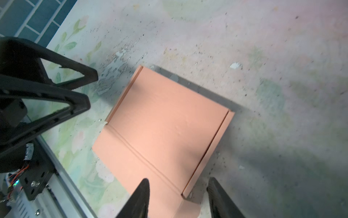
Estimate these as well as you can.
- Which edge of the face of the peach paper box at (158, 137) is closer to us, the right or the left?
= the right edge
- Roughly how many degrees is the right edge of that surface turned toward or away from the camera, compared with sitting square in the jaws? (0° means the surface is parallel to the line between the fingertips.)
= toward the camera by 18°
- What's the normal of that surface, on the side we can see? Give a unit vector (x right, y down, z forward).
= (-0.32, -0.29, -0.90)
